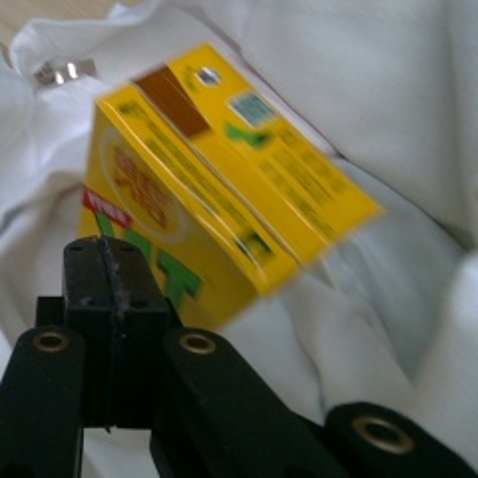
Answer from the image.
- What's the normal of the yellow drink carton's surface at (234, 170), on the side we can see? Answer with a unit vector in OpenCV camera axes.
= [0.33, -0.40, -0.85]
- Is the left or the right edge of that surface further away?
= Right.
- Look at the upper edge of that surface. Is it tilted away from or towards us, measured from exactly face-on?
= Away.
